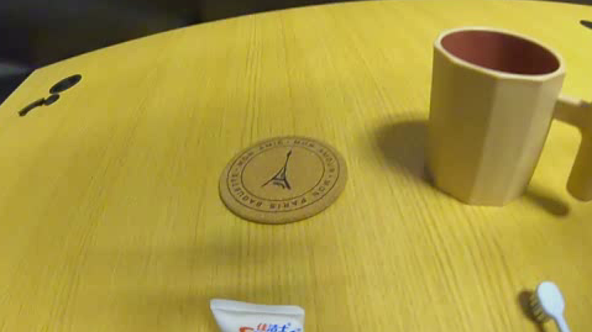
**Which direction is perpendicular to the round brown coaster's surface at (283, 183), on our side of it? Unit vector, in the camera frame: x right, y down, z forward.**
x=-0.13, y=-0.72, z=-0.68

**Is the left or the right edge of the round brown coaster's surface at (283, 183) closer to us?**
the right edge

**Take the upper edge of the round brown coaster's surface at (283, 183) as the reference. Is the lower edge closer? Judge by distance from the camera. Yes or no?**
yes

